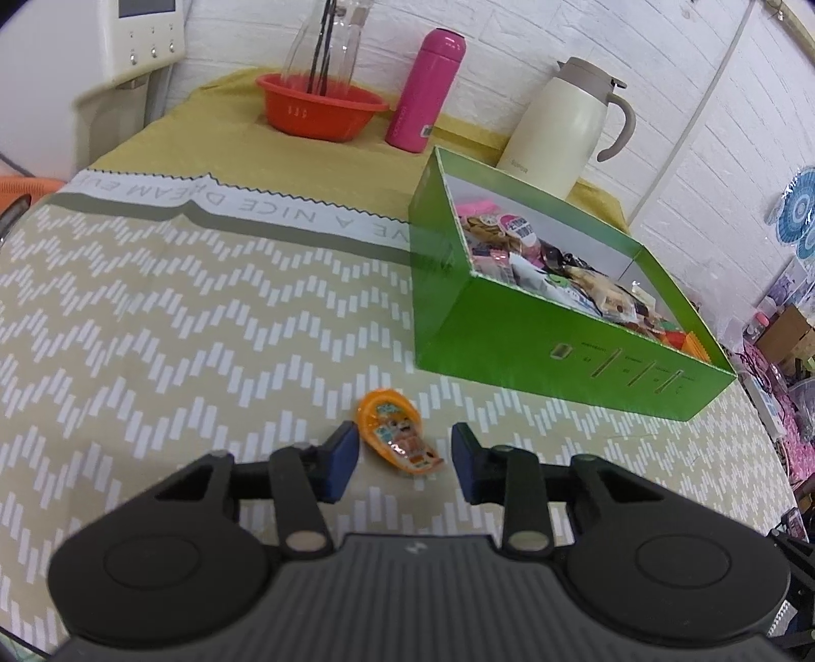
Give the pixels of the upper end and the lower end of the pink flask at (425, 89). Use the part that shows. (450, 30) and (402, 149)
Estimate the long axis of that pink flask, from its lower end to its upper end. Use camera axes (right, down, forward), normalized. [0.32, -0.71, -0.63]
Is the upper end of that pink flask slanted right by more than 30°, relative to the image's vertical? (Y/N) N
